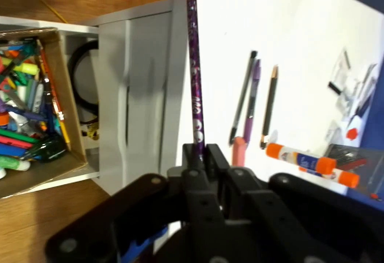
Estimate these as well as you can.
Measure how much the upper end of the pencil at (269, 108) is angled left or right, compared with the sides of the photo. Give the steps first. Ends: upper (276, 65); lower (262, 149)
Result: 10° right.
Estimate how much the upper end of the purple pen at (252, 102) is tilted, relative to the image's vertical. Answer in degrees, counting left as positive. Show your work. Ends: upper (258, 59); lower (245, 143)
Result: -9
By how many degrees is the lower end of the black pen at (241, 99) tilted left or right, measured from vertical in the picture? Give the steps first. Ends: lower (230, 145); upper (254, 50)
Result: 14° left.
